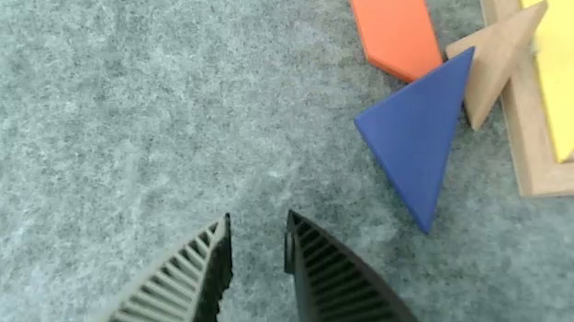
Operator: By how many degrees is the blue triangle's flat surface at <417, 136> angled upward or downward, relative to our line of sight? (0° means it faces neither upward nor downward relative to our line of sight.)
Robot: Up by 8°
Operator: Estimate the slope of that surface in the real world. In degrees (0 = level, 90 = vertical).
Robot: 12°
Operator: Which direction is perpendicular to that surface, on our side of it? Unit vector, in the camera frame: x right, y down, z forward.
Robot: [-0.16, -0.08, -0.98]
